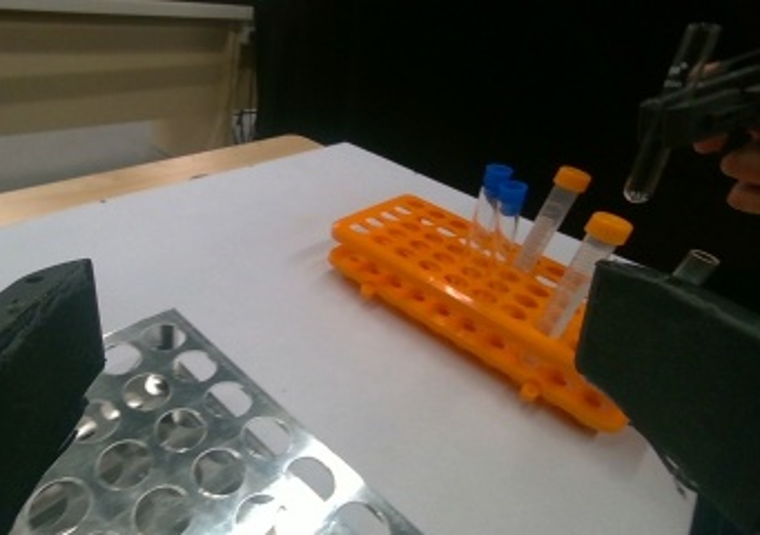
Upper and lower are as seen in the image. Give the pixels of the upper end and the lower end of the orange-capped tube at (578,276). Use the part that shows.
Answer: (613,215) and (545,333)
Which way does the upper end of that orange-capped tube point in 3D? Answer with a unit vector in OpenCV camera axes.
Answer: x=0.25, y=-0.83, z=-0.50
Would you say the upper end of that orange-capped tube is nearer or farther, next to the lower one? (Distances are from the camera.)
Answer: Nearer.
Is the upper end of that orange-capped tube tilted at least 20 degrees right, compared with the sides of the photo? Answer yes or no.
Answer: Yes.
